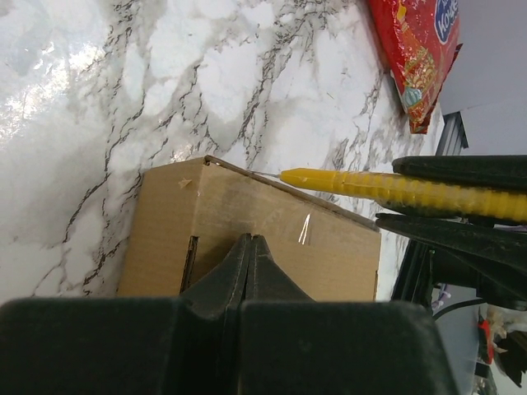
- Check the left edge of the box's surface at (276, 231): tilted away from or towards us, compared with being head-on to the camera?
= towards
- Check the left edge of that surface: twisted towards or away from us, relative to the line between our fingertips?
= towards
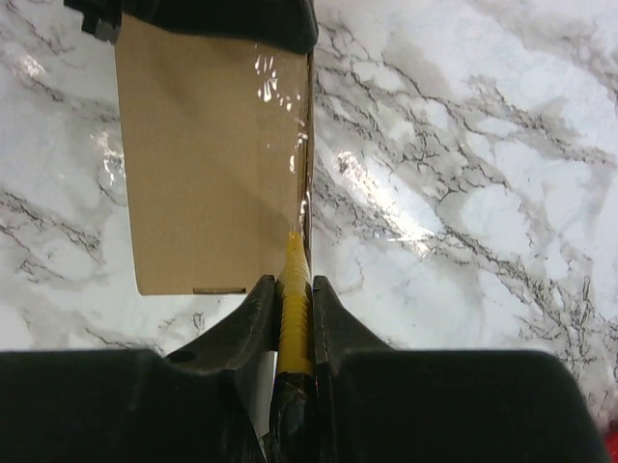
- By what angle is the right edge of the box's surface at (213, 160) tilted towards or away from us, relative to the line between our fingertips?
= 6° away
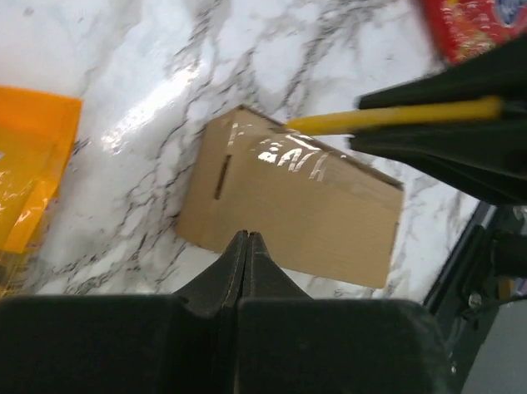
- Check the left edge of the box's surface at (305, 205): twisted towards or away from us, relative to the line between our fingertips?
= towards
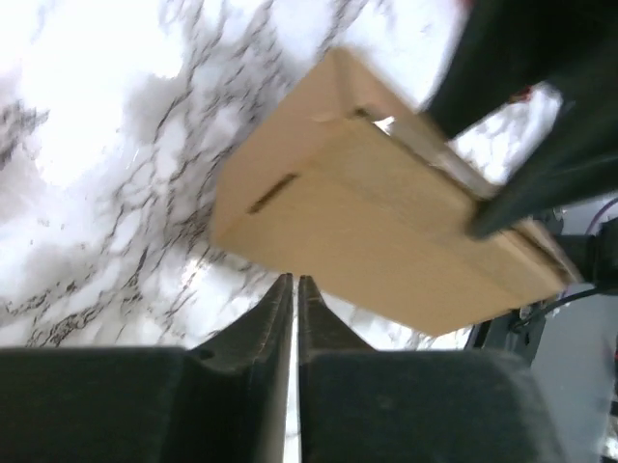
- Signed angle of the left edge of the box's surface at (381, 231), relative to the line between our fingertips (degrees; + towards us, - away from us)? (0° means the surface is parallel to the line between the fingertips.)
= -2
